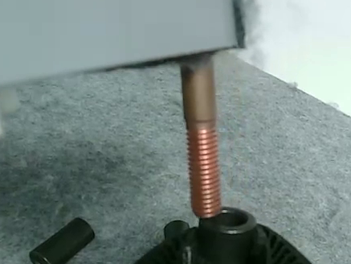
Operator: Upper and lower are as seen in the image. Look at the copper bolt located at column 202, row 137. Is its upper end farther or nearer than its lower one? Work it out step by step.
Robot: Ends: upper column 196, row 55; lower column 208, row 217
Axis, lower to upper (right, down, forward): x=-0.09, y=-0.96, z=-0.26
Result: Nearer
